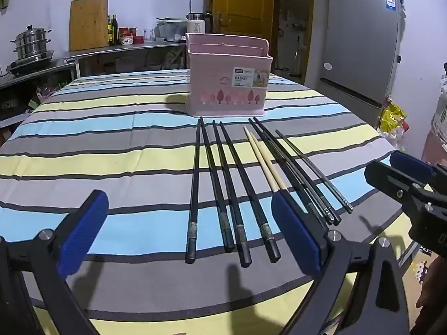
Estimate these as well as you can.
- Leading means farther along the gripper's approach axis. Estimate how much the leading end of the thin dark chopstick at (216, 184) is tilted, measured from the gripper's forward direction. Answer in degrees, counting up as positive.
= 16
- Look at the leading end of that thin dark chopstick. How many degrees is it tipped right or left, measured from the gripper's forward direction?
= 3 degrees left
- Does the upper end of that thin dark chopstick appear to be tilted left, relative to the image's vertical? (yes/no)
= Yes
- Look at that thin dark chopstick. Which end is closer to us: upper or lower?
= Lower
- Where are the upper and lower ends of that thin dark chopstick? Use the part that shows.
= (200, 117) and (230, 252)
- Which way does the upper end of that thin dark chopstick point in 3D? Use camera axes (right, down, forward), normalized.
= x=-0.19, y=-0.65, z=0.73
